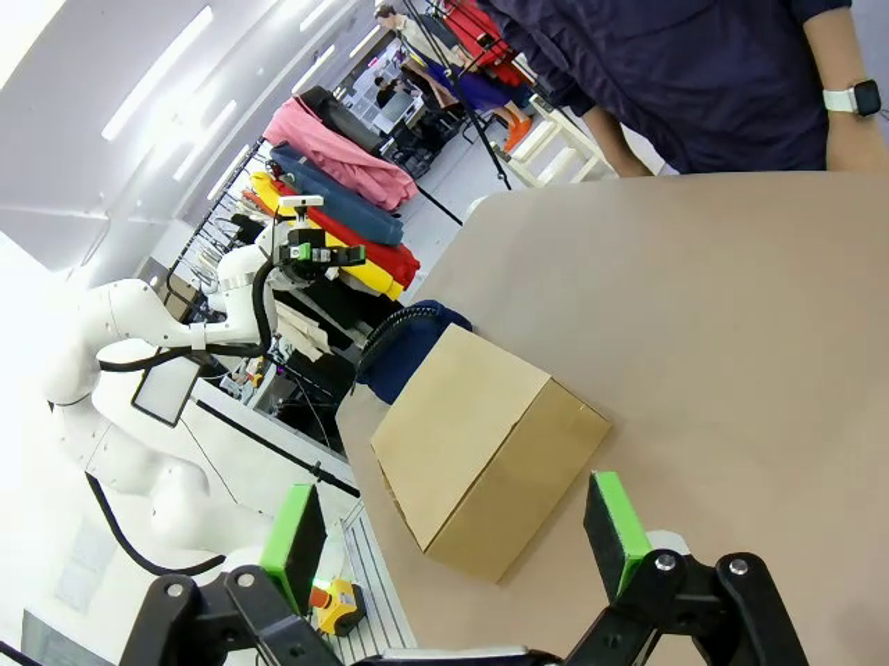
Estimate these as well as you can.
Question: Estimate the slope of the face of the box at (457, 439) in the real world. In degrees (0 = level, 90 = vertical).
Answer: 1 degree

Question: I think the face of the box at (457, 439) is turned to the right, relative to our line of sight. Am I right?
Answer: No

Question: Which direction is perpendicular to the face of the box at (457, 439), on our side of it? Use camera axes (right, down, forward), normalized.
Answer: [-0.75, -0.54, -0.37]

